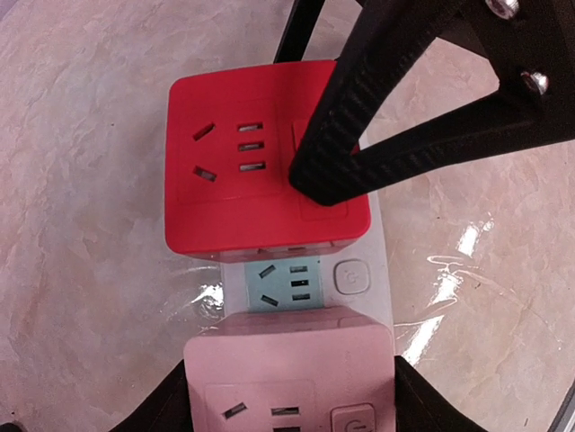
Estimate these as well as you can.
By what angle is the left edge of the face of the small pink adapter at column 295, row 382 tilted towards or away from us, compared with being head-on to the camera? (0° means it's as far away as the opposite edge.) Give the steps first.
Normal (right, down, forward): [-0.02, -0.21, -0.98]
Result: 0 deg

